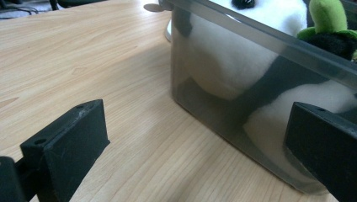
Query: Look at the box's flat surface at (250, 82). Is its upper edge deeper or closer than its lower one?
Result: Closer.
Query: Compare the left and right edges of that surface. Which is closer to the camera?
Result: The right edge.
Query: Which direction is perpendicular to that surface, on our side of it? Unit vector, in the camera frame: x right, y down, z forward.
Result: [-0.64, 0.51, -0.57]
